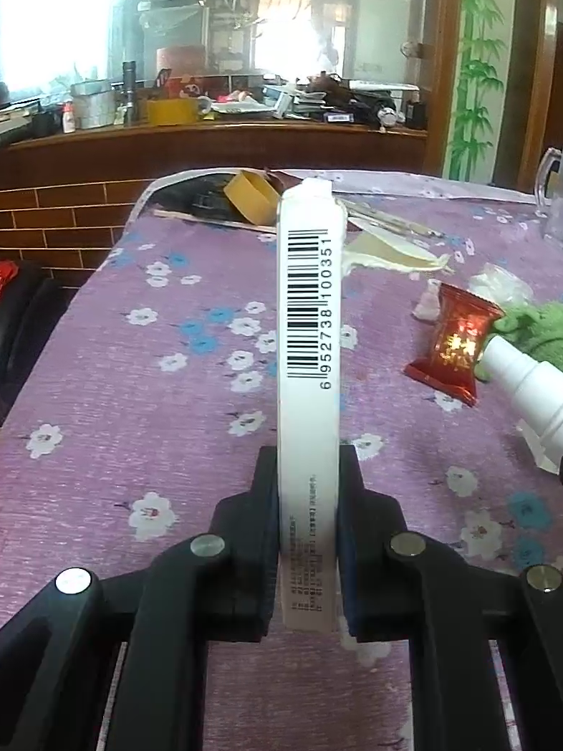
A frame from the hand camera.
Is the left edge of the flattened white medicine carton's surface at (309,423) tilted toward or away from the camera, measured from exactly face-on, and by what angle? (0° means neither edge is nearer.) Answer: 6° away from the camera
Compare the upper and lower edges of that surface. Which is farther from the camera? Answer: the lower edge
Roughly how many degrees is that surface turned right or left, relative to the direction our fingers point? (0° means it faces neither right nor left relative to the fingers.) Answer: 7° left
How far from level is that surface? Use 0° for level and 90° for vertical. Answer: 59°
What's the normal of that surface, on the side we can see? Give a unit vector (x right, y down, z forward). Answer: x=-0.17, y=0.12, z=-0.98
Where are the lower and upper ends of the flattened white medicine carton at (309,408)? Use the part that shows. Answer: (308,636) and (310,178)
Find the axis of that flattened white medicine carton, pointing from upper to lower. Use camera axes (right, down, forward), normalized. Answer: x=0.00, y=0.99, z=0.12
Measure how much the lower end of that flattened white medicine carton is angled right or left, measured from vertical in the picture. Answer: 0°
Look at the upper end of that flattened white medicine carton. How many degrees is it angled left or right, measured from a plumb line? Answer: 7° left
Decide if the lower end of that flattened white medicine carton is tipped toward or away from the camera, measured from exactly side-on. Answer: away from the camera
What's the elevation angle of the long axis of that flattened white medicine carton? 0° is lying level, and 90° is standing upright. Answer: 58°
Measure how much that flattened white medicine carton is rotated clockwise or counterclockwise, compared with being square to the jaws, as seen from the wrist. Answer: 0°
